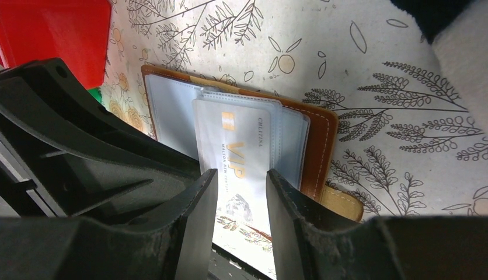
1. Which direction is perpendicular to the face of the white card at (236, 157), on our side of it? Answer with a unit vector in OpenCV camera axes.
[-0.51, 0.42, -0.75]
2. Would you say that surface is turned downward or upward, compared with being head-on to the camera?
Downward.
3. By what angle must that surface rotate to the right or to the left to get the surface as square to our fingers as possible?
Turn it 33° to the right.
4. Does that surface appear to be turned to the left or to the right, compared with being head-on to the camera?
To the left.
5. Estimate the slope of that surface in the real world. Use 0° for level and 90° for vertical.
9°.
